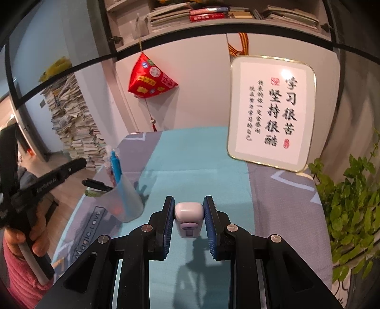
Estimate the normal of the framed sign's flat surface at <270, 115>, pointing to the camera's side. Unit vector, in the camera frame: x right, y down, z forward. [-0.51, 0.24, -0.83]
